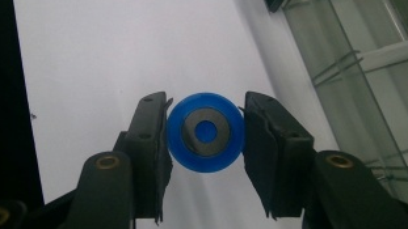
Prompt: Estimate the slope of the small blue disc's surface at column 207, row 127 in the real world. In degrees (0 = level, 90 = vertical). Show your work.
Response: Normal (right, down, forward): (0.11, -0.11, -0.99)
Up: (0.09, -0.18, -0.98)
Result: 5°

